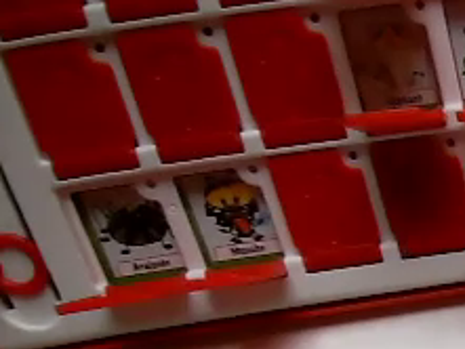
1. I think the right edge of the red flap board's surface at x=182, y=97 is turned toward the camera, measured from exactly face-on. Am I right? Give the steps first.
Normal (right, down, forward): x=-0.26, y=0.12, z=-0.96
Result: Yes.
